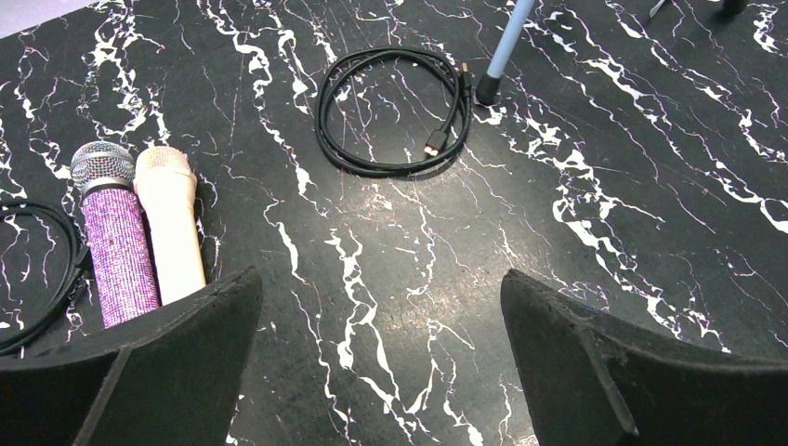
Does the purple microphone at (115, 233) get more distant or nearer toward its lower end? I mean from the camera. nearer
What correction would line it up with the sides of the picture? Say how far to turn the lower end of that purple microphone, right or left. turn it 14° left
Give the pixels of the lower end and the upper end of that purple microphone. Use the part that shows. (136, 320) and (93, 141)
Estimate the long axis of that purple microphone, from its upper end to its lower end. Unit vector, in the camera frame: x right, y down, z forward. x=0.43, y=0.85, z=-0.31
